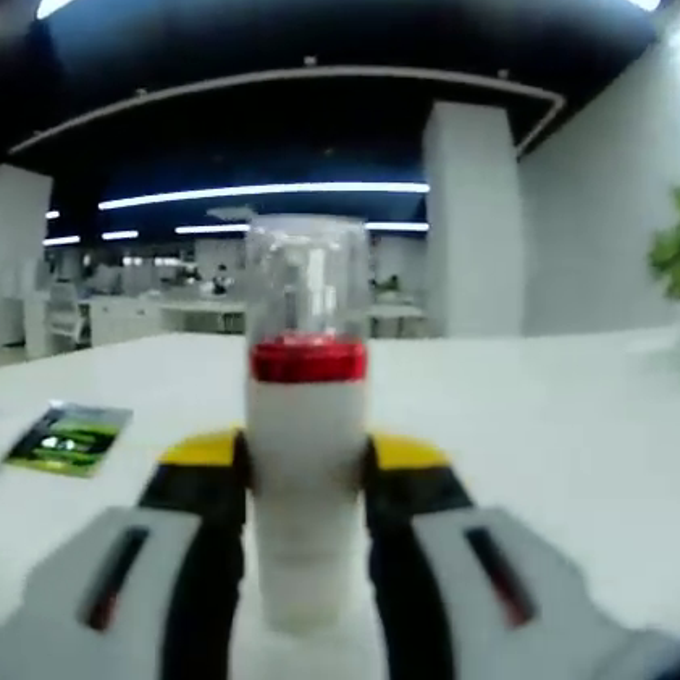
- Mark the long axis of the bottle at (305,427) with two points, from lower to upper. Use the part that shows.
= (305,632) and (304,216)
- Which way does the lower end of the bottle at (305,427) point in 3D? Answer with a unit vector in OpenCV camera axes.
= [0.00, 1.00, 0.06]
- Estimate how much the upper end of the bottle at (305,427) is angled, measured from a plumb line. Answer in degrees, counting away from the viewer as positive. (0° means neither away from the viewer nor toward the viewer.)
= 5
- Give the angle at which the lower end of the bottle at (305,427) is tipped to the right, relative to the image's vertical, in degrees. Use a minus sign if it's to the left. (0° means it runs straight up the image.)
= 0
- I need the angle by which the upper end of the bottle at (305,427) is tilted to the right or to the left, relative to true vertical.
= 1° left
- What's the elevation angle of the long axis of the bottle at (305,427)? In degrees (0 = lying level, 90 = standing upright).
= 84°
